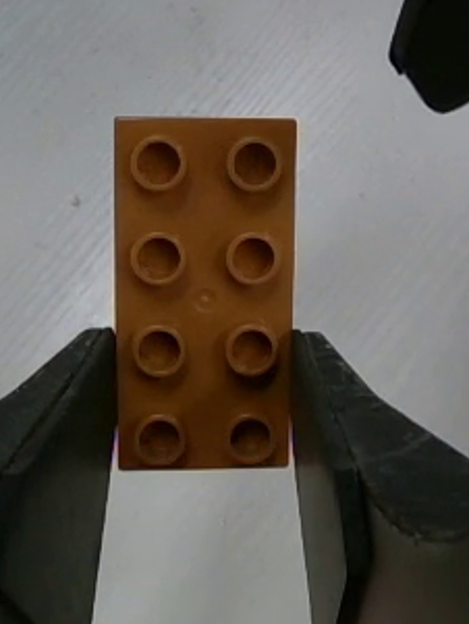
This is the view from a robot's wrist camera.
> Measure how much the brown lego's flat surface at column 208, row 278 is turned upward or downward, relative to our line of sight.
down by 6°
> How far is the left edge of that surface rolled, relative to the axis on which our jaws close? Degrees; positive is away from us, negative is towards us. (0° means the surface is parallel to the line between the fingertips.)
-3
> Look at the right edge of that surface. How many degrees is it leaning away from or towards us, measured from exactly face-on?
away by 1°
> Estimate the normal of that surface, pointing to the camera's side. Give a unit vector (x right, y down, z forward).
[0.05, 0.15, -0.99]
